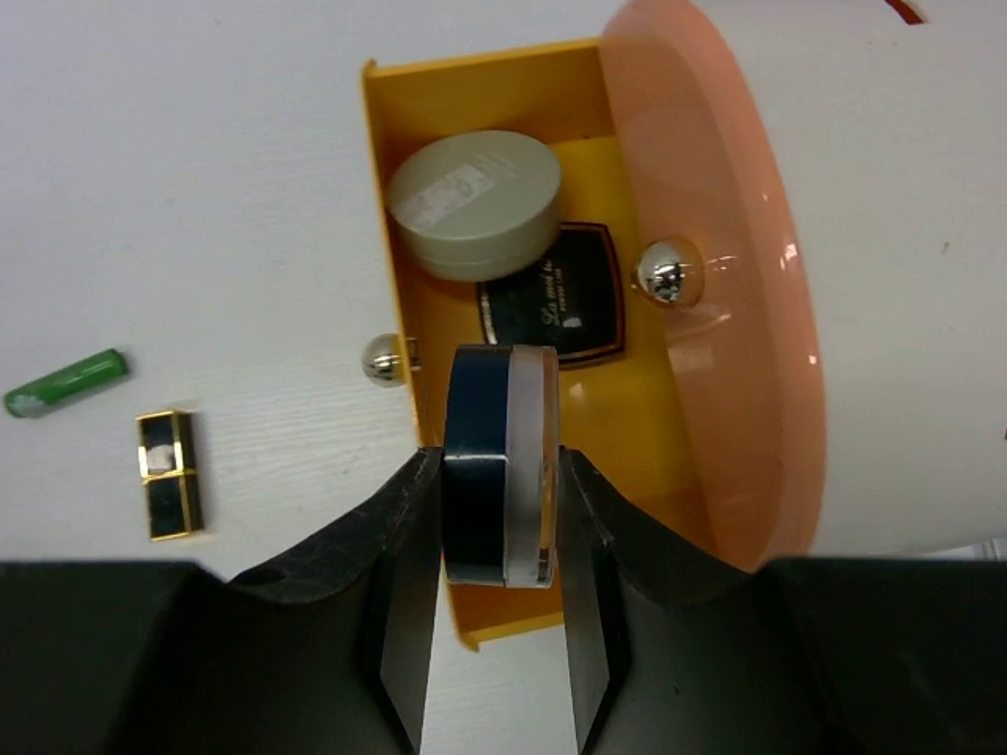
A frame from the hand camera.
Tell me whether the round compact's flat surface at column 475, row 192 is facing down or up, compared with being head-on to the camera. up
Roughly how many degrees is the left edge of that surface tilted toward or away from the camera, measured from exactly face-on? 6 degrees away
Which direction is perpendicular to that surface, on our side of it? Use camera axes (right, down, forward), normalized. x=-0.03, y=-0.50, z=-0.86
